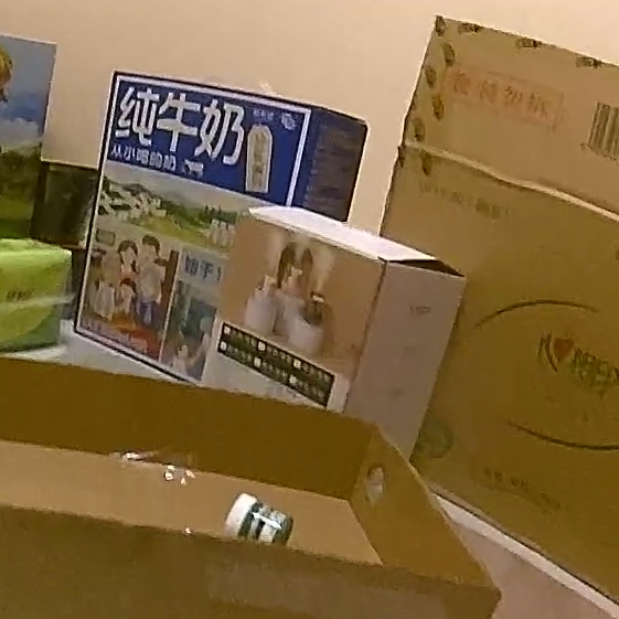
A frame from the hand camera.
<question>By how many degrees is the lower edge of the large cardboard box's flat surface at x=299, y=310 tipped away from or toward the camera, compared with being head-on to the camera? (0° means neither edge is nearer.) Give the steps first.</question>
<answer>Normal (right, down, forward): x=-0.57, y=-0.01, z=-0.82
Result: 0°.</answer>
